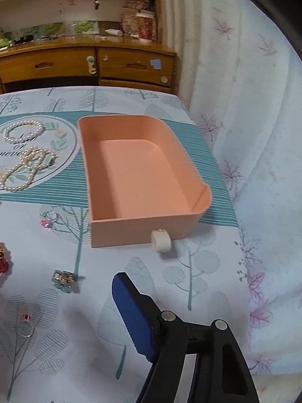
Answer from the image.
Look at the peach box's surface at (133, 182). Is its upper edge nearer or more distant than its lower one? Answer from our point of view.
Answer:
More distant.
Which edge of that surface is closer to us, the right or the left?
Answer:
Left.
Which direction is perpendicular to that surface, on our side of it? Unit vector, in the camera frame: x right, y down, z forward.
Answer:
(0.25, -0.60, -0.76)
